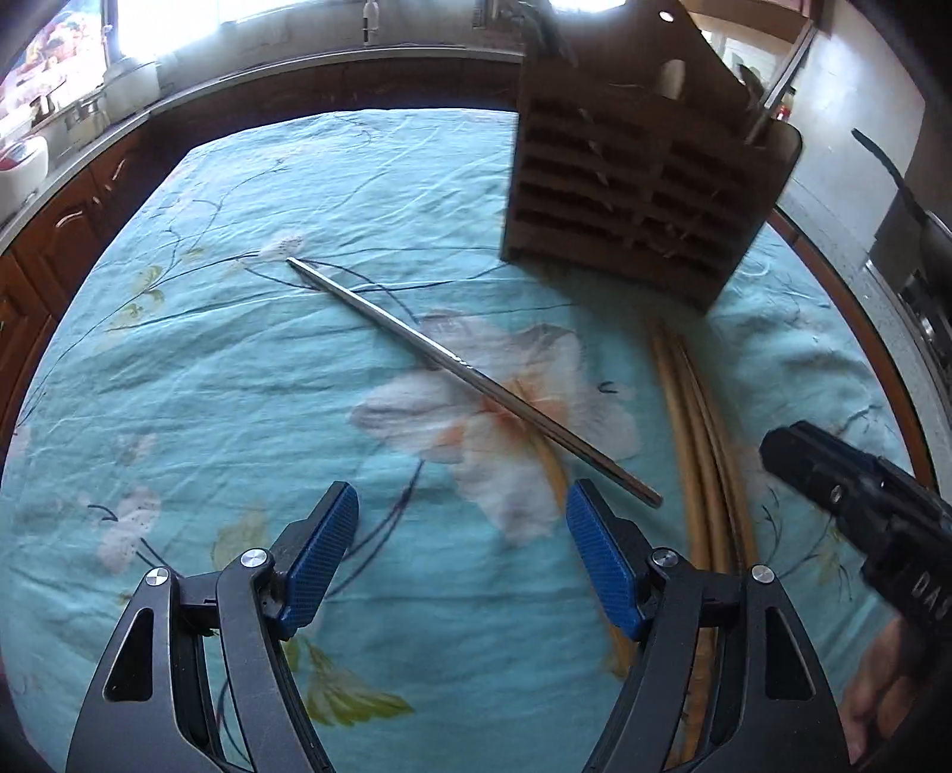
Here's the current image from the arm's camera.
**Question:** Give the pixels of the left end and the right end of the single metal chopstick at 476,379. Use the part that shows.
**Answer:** 287,258 and 661,503

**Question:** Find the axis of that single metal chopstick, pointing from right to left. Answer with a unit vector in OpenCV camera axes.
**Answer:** [-0.81, -0.53, 0.25]

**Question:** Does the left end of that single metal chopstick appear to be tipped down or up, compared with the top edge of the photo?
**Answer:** up

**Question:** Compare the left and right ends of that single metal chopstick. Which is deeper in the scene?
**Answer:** the left end

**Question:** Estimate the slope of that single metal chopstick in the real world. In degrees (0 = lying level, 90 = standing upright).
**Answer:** 1°

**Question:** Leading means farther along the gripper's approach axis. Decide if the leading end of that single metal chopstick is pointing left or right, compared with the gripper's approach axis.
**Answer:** left

